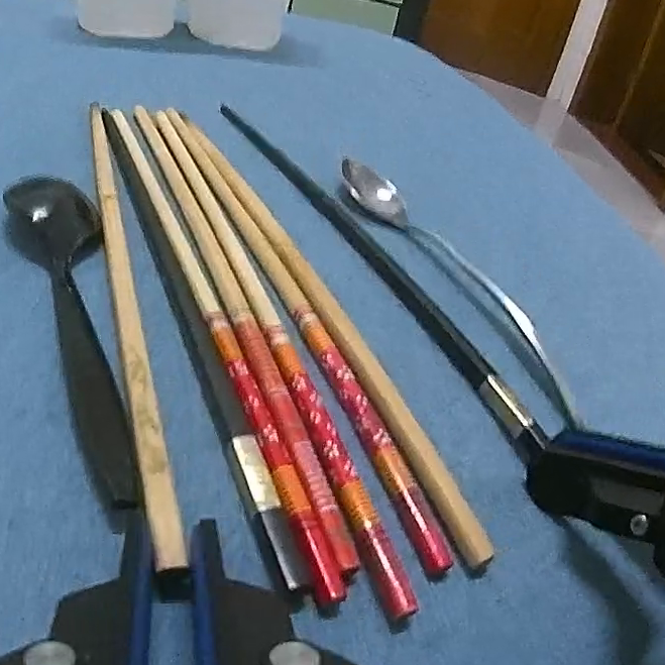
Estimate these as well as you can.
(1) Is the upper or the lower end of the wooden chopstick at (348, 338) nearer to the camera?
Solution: lower
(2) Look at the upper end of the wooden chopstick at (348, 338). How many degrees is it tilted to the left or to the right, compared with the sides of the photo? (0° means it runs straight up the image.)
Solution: 34° left
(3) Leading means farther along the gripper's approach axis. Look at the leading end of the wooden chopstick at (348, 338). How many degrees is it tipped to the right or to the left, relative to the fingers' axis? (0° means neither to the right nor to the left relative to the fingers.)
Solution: 21° left
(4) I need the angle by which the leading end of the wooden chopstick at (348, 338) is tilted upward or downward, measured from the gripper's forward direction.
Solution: 35° up
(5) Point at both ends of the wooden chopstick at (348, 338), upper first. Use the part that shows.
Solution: (189, 123) and (487, 566)
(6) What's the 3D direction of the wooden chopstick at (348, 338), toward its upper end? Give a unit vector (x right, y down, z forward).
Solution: (-0.46, -0.68, 0.57)
